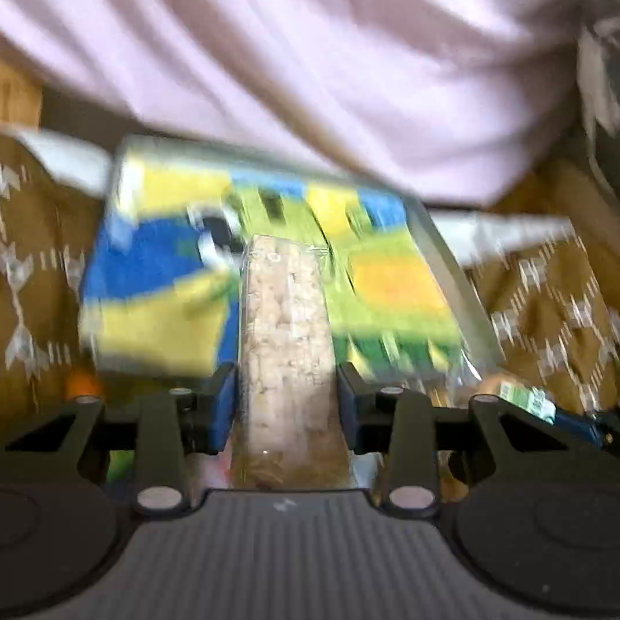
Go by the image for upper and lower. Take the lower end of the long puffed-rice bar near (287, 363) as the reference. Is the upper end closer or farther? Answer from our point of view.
farther
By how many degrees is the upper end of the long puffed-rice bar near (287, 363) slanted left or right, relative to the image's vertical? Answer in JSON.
{"direction": "left", "degrees": 3}
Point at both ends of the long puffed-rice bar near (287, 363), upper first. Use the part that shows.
(279, 235) and (294, 490)
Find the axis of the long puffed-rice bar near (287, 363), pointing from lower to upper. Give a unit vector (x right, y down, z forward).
x=-0.08, y=-0.76, z=0.64
